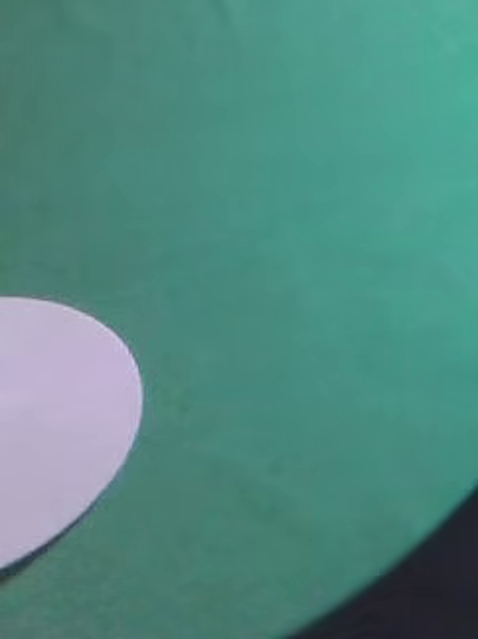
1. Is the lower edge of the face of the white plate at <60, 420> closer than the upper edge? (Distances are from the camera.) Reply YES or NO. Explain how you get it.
Normal (right, down, forward): x=-0.12, y=-0.65, z=-0.75
Result: YES
